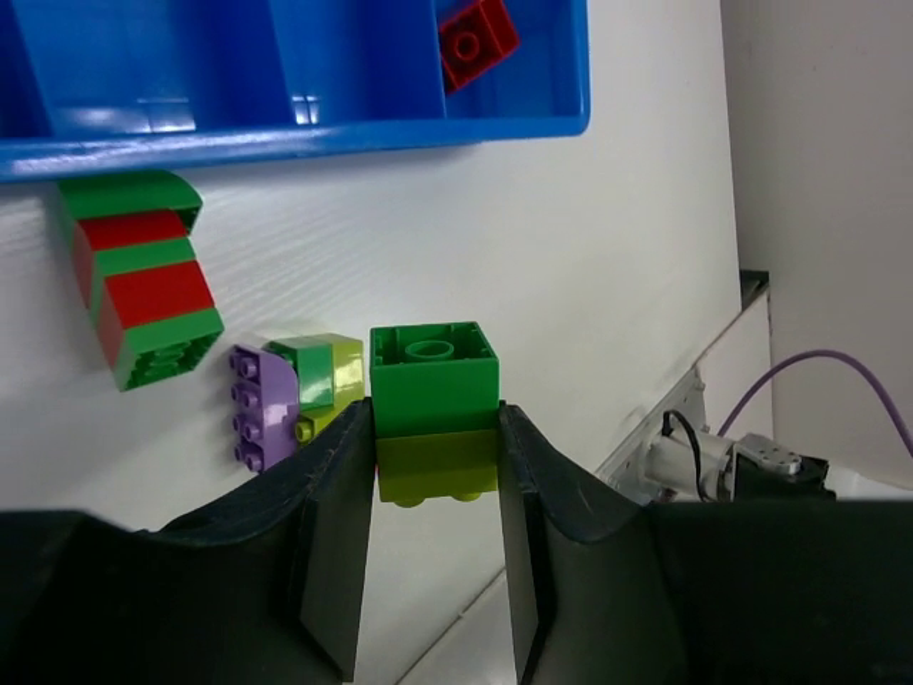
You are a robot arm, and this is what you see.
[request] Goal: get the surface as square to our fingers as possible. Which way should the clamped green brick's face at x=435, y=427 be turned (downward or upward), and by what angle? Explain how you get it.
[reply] Normal (right, down, forward): x=0.11, y=0.29, z=-0.95
Fingers: x=0.00, y=-0.76, z=0.65
Result: Turn it downward by 33 degrees
